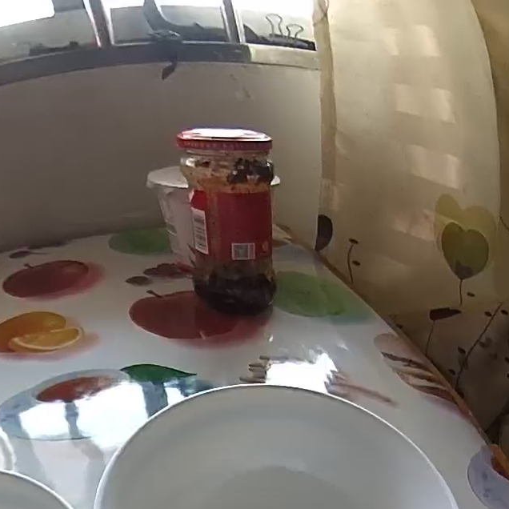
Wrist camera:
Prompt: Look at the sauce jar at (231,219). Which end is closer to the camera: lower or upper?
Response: upper

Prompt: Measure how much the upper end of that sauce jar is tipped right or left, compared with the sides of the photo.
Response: 1 deg left

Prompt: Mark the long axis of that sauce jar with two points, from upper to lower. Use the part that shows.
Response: (226,128) and (230,312)

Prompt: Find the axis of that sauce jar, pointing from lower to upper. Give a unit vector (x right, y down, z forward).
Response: [0.07, -0.94, -0.33]

